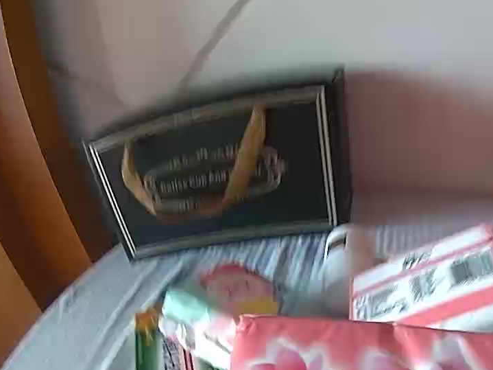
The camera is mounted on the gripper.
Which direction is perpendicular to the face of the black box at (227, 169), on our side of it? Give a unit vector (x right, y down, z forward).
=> [-0.19, 0.43, -0.88]
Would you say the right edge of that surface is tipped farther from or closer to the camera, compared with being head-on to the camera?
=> Closer
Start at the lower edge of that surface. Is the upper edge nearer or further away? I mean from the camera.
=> Nearer
